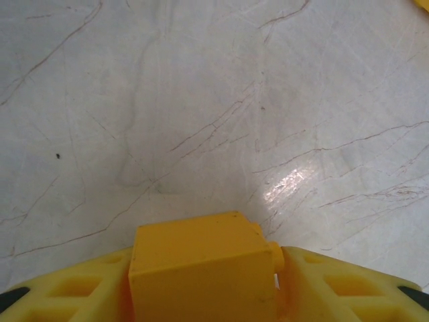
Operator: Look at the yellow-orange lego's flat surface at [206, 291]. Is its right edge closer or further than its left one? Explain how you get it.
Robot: Normal (right, down, forward): x=0.15, y=0.09, z=-0.98
Result: Further
